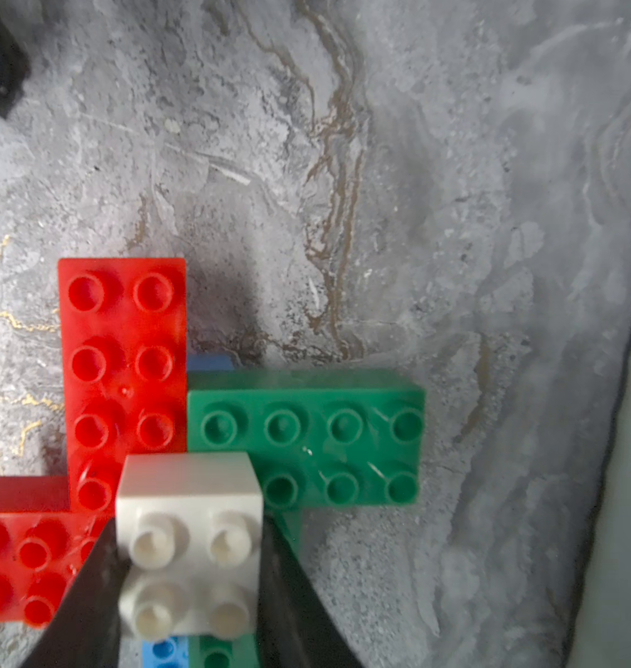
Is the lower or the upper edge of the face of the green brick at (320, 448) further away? Lower
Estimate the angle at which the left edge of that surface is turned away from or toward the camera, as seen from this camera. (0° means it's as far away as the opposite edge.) Toward by 21 deg
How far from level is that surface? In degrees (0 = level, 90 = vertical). 5 deg
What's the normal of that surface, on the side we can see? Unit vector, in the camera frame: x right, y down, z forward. (0.34, 0.12, -0.93)
